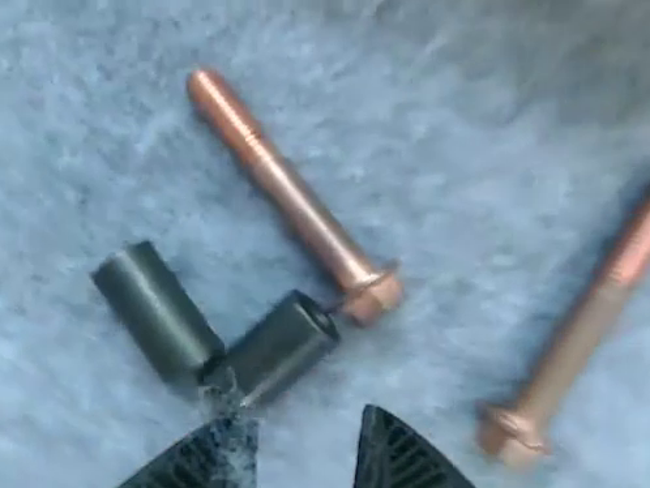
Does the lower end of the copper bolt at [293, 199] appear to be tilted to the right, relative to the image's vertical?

Yep.

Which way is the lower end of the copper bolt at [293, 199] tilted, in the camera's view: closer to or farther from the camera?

Closer.

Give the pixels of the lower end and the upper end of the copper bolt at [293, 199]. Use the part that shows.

[385, 314] and [194, 72]

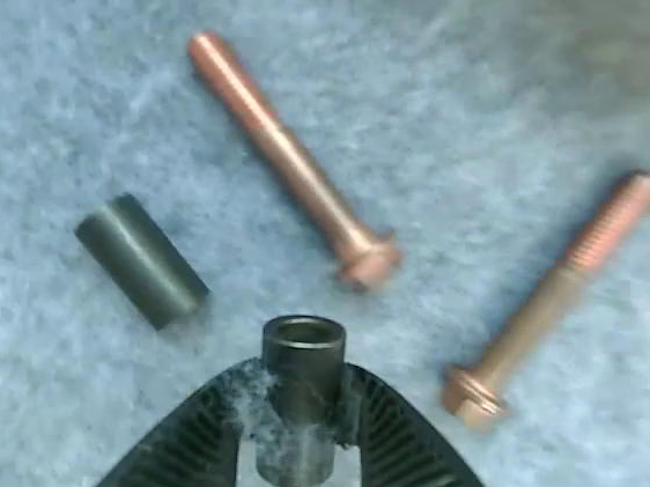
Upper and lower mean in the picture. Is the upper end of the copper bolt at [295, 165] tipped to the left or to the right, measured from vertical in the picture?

Left.

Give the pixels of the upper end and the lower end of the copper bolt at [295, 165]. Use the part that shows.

[196, 34] and [382, 281]

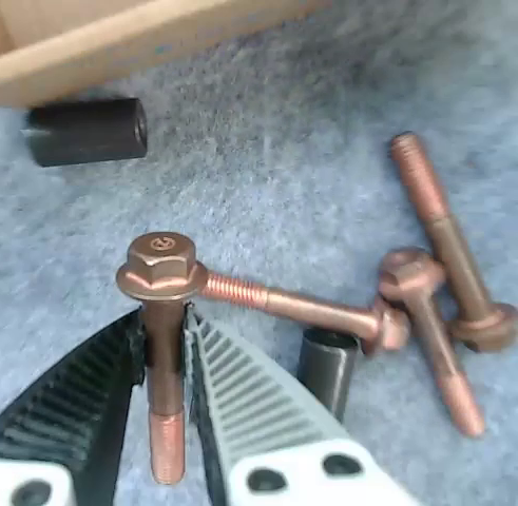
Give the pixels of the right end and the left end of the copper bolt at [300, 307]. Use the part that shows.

[408, 336] and [204, 281]

